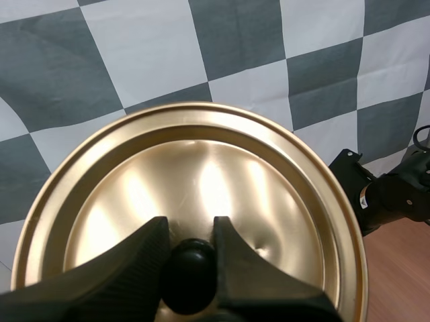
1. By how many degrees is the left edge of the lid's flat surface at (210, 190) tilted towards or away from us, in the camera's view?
1 degree away
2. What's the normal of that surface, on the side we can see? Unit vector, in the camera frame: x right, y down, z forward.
[-0.01, -0.17, -0.98]
